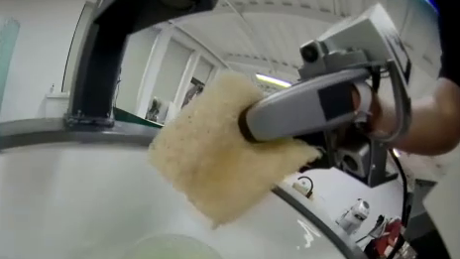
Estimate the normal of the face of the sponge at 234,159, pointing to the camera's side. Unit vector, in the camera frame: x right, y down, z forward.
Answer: x=0.24, y=-0.26, z=-0.94
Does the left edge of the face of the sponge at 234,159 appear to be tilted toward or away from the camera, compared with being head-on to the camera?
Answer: toward
